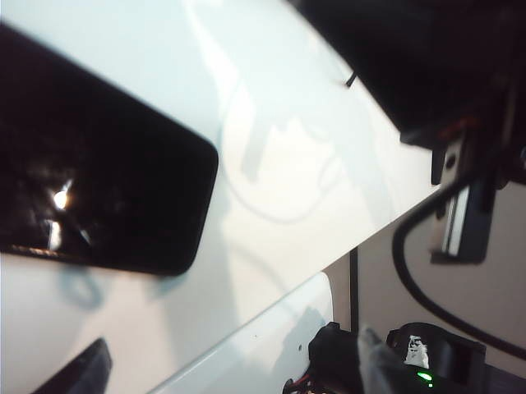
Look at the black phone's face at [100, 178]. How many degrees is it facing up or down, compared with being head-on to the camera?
down by 1 deg
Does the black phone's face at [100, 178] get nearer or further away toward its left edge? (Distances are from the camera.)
nearer
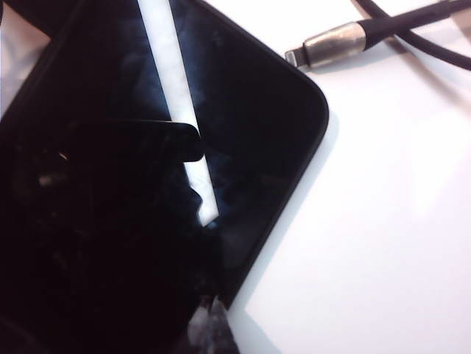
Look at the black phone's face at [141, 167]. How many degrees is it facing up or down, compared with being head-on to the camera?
up by 9 deg
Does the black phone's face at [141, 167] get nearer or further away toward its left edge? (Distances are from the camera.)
further away
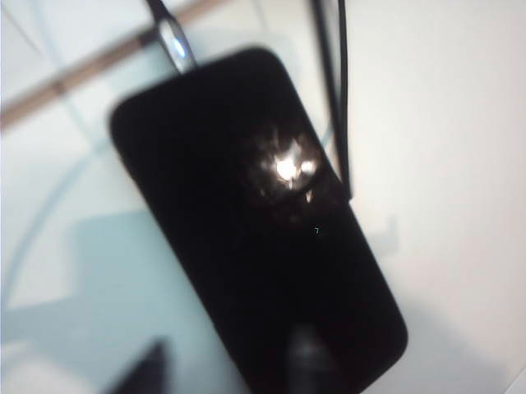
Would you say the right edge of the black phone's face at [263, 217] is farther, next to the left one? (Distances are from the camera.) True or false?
true
